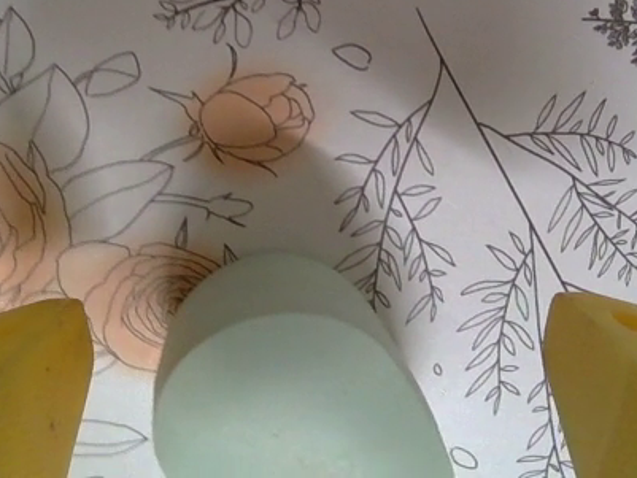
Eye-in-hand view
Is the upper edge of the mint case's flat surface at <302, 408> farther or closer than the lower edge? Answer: Closer.
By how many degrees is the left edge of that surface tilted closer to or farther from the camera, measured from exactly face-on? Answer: 9 degrees closer.
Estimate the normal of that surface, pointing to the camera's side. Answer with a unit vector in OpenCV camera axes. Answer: (0.16, 0.37, -0.91)
